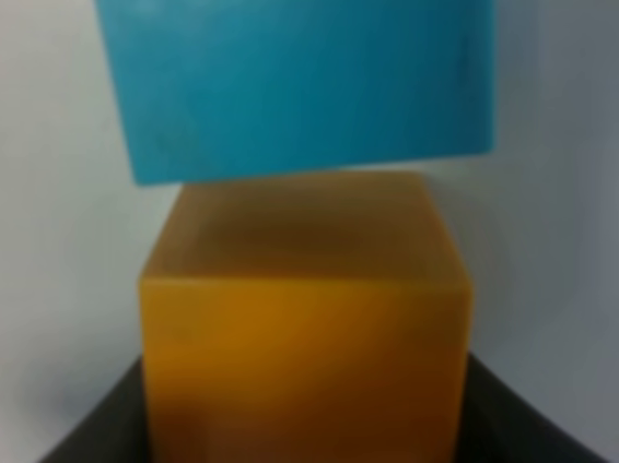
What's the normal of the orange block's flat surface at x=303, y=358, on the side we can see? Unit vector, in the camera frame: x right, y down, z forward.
(0.00, 0.42, -0.91)
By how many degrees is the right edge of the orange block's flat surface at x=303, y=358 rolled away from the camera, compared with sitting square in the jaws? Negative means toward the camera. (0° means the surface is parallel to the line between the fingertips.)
-5
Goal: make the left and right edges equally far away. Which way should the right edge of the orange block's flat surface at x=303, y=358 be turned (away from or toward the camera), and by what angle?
Turn it away from the camera by 1°
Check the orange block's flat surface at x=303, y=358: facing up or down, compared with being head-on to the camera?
Down
